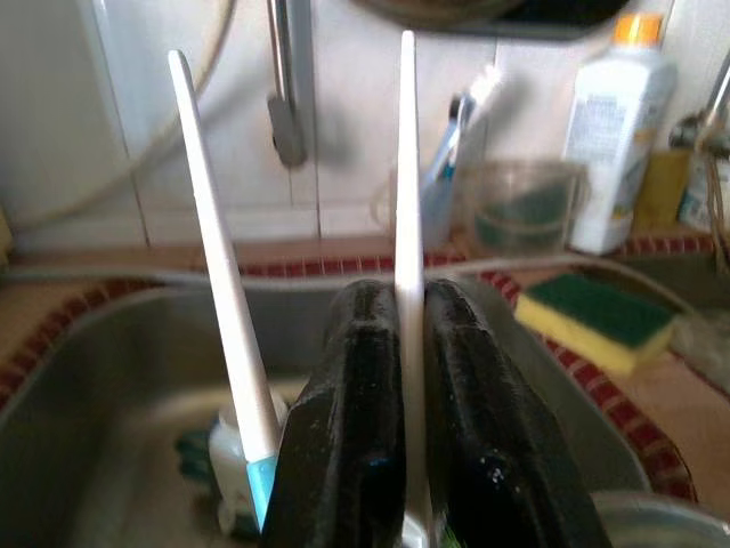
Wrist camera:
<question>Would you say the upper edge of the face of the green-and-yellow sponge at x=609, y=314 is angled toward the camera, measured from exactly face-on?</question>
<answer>No.</answer>
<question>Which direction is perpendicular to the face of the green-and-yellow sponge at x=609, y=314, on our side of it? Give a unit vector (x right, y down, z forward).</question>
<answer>[-0.01, -0.85, -0.53]</answer>
